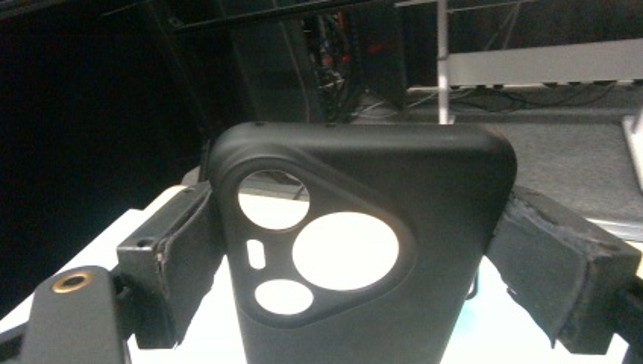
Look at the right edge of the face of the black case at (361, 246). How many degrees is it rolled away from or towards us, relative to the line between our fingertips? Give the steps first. Normal (right, down, forward): x=-0.01, y=0.38, z=-0.92
Line between the fingertips: x=1.00, y=0.01, z=0.01
Result: Towards by 1 deg
